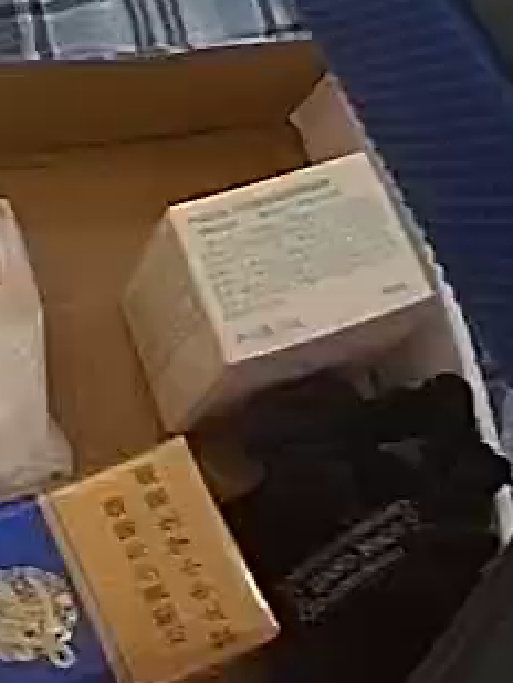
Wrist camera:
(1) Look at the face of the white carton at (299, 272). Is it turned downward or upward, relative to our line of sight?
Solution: upward
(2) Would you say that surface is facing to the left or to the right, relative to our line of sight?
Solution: to the right
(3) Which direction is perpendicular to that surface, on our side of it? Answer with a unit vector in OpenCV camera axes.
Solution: [0.29, -0.35, -0.89]
